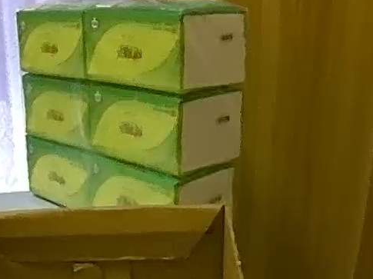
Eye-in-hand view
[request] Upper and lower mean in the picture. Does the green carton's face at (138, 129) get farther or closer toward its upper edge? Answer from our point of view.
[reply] Closer
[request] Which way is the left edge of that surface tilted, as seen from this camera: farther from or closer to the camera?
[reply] Farther from the camera
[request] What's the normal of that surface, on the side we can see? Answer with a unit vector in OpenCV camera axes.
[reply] (-0.67, 0.17, -0.72)
